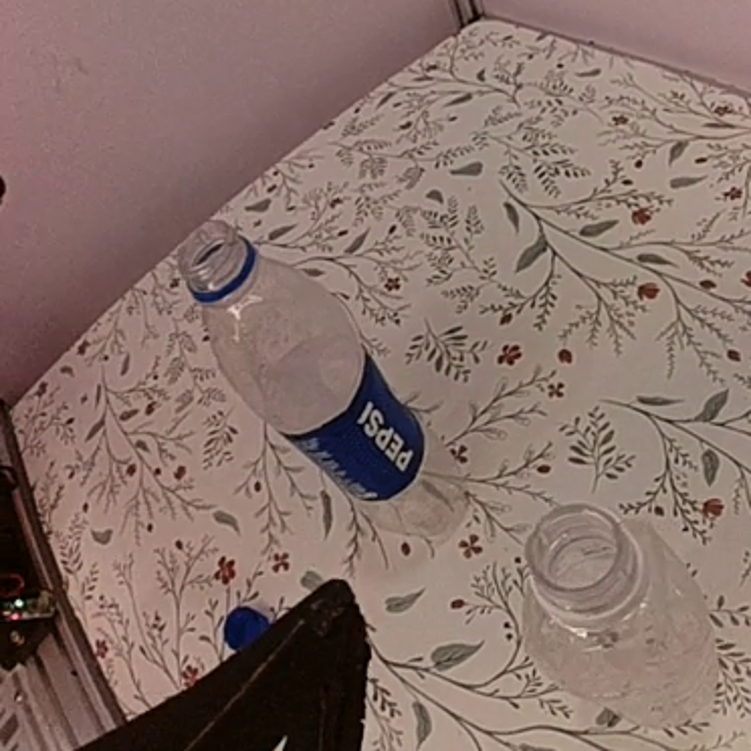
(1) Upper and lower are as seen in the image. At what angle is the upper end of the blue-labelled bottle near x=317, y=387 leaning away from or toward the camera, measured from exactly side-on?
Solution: Toward by 44 degrees.
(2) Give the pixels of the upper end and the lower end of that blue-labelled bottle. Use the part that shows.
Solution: x=192, y=235 and x=454, y=528
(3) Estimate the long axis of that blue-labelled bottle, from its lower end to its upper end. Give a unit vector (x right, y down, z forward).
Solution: x=-0.47, y=-0.57, z=-0.67
